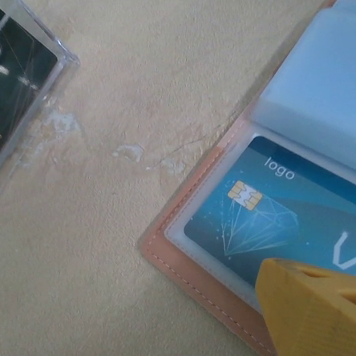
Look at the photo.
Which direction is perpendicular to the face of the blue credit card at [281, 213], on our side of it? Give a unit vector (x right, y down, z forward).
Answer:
x=-0.07, y=-0.31, z=-0.95
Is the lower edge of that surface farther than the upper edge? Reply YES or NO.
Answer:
NO
